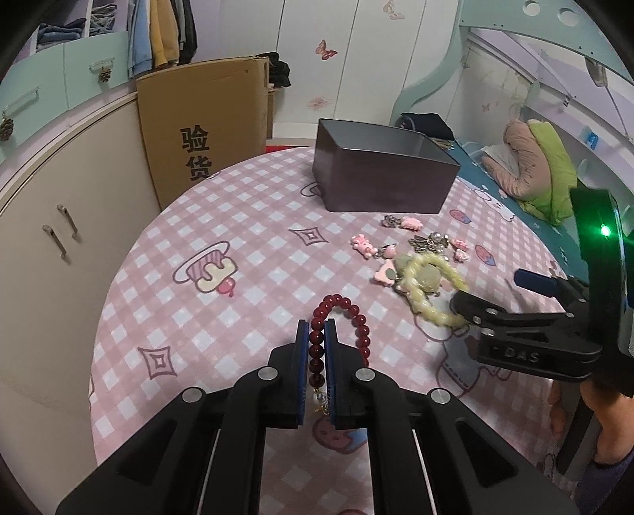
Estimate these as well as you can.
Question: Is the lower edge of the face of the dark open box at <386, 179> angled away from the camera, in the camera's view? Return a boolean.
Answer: true

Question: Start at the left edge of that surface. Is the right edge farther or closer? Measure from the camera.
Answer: farther

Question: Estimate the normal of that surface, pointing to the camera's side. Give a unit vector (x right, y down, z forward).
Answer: x=0.18, y=0.74, z=-0.64

